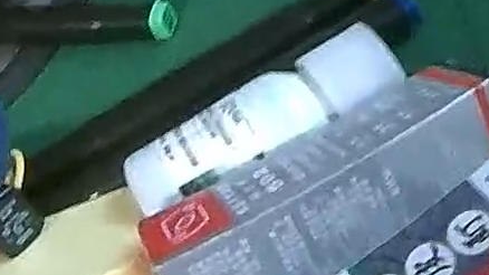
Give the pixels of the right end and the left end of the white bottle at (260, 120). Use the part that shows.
(390, 46) and (129, 188)

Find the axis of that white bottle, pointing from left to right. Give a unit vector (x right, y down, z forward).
[0.87, -0.48, -0.05]

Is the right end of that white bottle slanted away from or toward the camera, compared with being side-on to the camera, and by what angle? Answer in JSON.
{"direction": "toward", "degrees": 1}

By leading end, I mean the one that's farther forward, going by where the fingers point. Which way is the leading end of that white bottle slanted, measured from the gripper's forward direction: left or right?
right

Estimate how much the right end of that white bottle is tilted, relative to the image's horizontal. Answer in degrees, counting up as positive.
29

